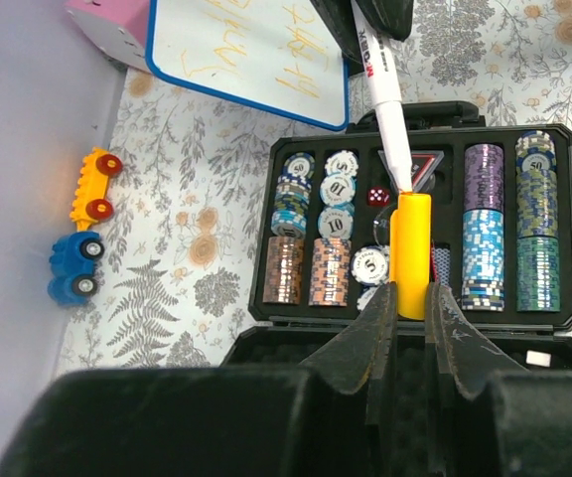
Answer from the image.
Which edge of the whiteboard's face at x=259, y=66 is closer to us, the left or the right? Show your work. Normal (right, down, forward): [0.39, -0.26, -0.88]
Result: Left
